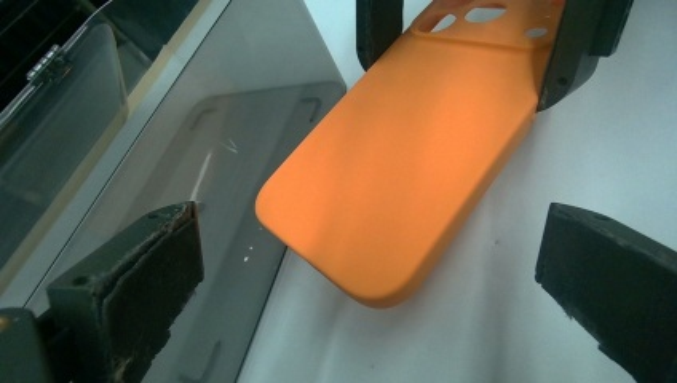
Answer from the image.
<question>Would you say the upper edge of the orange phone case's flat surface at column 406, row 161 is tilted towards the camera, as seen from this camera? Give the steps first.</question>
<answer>Normal (right, down, forward): x=-0.40, y=-0.52, z=-0.75
Result: No</answer>
